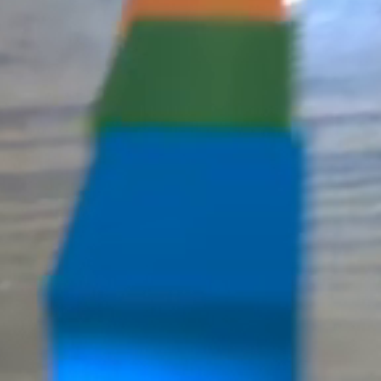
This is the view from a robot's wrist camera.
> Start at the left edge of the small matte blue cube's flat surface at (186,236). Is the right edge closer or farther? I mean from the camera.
closer
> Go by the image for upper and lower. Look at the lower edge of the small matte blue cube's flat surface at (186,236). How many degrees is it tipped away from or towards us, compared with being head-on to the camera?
towards by 37°
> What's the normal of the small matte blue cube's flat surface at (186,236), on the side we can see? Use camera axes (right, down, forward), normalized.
x=-0.11, y=-0.63, z=-0.76
